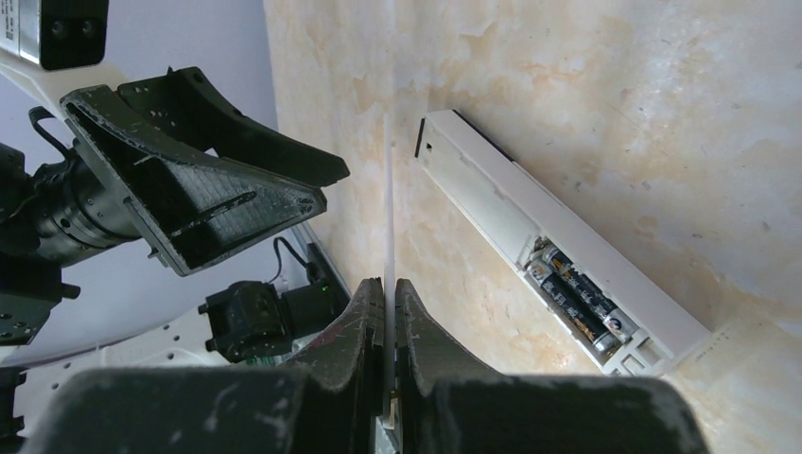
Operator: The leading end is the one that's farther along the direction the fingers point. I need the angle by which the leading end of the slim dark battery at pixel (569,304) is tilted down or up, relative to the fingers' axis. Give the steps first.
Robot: Ends: upper (530,262); lower (610,349)
Axis, lower to upper (right, down, forward): (-0.46, -0.64, 0.61)
Fingers: (0.00, -0.76, 0.65)
Result: 3 deg down.
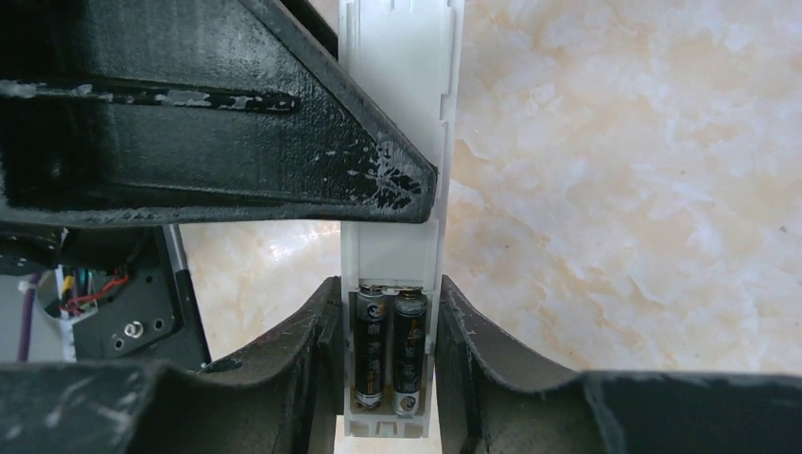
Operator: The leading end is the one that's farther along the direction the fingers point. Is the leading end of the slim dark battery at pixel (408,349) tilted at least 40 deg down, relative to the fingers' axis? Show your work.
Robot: Ends: upper (412,289); lower (405,415)
Axis, lower to upper (right, down, forward): (0.04, -0.95, -0.31)
Fingers: (0.00, -0.76, 0.65)
Result: No.
